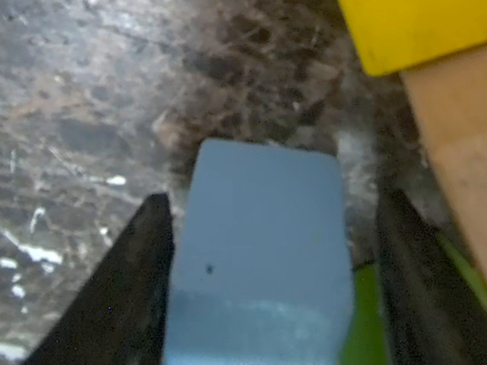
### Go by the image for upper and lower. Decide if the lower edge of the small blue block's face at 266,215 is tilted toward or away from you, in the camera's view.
toward

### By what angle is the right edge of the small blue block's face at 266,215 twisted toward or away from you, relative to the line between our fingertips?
away by 7°

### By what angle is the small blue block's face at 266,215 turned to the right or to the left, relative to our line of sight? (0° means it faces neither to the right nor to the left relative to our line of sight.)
right by 8°

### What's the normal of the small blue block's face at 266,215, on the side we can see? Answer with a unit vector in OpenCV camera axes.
(0.08, -0.48, -0.87)

